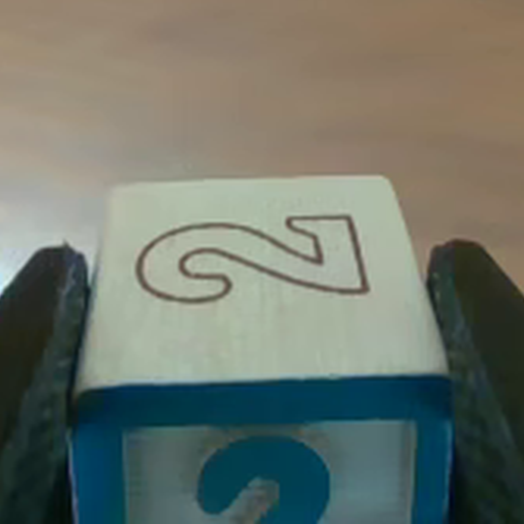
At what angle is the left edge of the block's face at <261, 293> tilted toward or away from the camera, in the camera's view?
Toward by 1°
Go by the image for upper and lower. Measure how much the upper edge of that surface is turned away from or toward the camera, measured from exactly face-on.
Away by 51°
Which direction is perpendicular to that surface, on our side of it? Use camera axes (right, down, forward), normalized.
[0.01, -0.79, -0.61]
